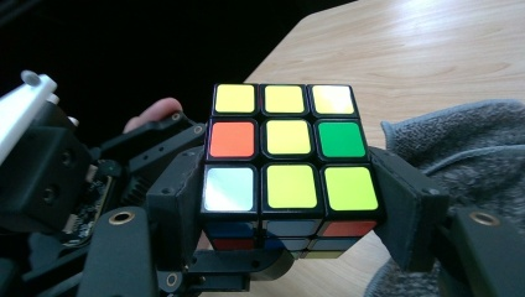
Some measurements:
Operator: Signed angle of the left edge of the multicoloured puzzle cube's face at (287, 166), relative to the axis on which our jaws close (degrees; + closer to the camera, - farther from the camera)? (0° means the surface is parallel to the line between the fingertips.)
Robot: 1
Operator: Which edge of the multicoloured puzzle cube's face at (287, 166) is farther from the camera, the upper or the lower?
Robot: The upper edge
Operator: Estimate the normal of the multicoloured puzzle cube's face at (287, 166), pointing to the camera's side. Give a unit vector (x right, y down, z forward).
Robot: x=0.03, y=-0.55, z=-0.83
